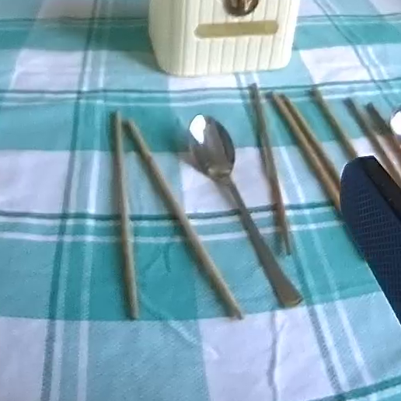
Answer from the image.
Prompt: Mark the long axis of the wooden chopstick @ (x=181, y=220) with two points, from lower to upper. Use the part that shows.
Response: (x=239, y=319) and (x=125, y=119)

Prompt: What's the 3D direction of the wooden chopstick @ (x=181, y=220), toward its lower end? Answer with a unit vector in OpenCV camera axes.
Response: (0.43, 0.69, -0.58)

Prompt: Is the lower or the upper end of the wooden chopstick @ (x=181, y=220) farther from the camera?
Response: The upper end

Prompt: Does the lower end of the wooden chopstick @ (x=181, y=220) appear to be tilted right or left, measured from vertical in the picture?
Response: Right

